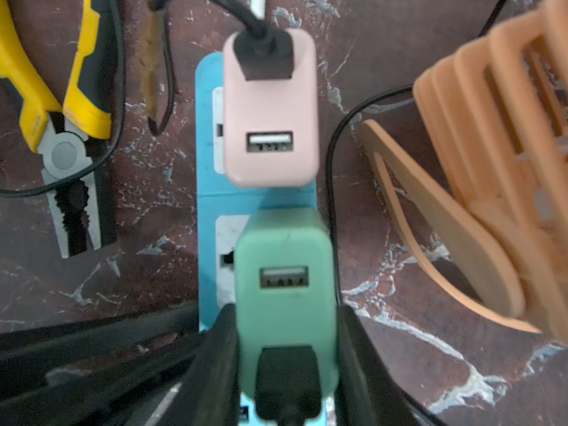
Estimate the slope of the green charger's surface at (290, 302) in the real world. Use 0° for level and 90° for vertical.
1 degree

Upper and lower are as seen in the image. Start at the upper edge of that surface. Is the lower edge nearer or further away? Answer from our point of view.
further away

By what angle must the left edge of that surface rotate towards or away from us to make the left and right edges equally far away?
turn it towards us by 3 degrees

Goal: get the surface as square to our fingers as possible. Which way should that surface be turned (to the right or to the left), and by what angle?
turn it to the right by 3 degrees

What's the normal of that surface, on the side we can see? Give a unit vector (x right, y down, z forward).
(-0.07, 0.14, -0.99)

